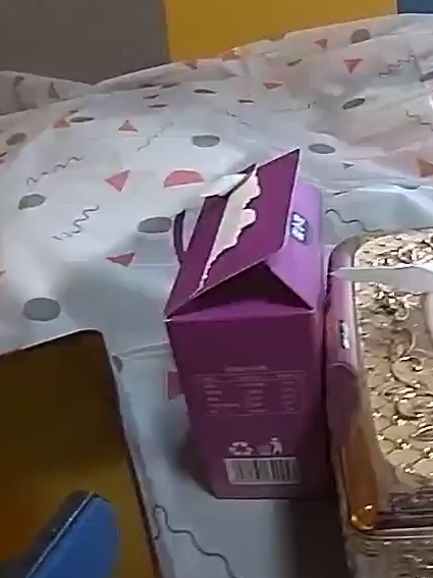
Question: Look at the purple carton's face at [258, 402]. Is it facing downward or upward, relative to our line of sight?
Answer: Downward

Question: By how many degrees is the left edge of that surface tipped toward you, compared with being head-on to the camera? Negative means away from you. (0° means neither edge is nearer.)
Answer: -5

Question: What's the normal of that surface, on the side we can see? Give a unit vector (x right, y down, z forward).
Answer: x=-0.12, y=0.56, z=-0.82

